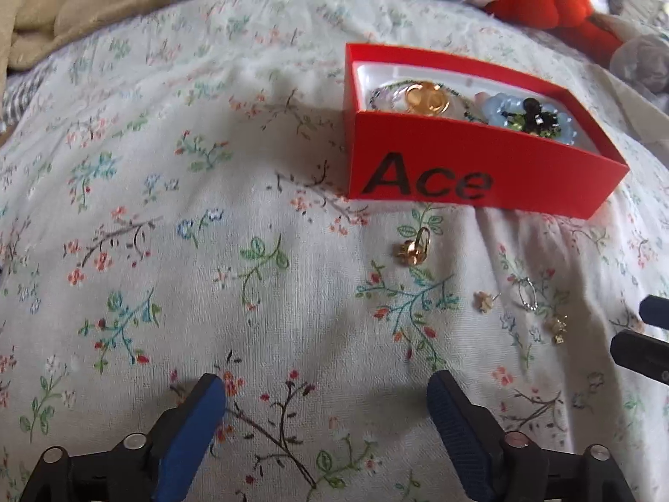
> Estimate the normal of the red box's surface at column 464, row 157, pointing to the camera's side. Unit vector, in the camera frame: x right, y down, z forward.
(0.01, 0.84, -0.54)
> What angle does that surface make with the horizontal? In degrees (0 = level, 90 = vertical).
89°
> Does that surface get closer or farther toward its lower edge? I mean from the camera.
farther
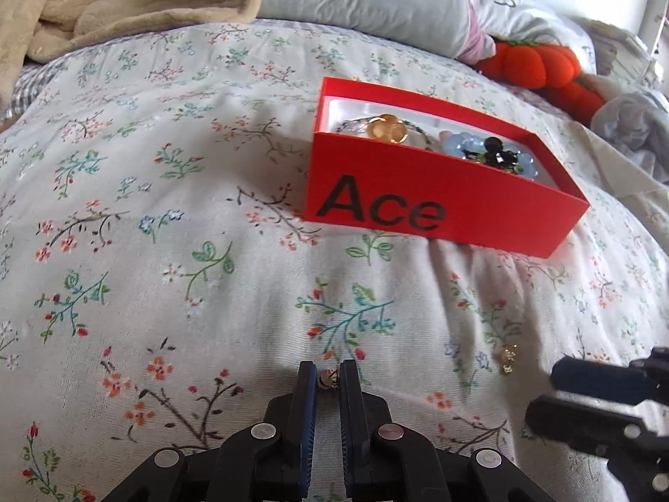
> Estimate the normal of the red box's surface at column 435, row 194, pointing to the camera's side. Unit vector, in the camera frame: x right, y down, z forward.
(-0.03, 0.74, -0.67)
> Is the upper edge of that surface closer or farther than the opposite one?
closer
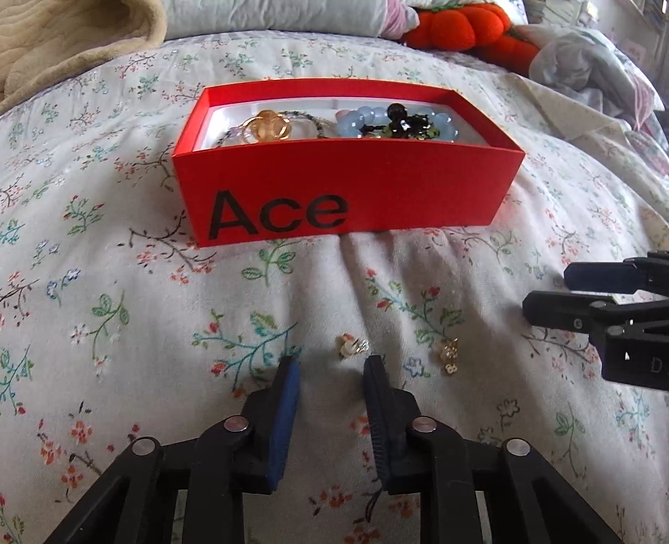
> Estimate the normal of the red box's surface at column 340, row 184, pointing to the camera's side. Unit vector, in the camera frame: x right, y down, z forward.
(0.18, 0.78, -0.60)
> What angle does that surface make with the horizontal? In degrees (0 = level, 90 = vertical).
90°
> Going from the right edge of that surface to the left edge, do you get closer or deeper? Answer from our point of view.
closer
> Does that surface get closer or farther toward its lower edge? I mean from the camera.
farther
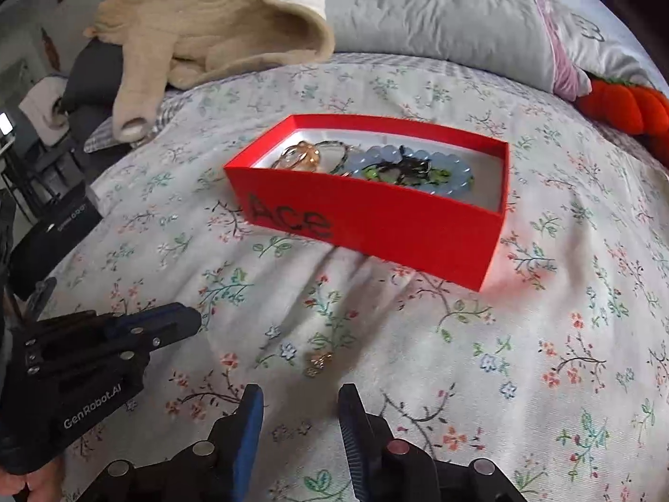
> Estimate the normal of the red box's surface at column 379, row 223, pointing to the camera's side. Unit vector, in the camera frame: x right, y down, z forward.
(-0.48, 0.68, -0.56)
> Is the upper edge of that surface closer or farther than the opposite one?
closer
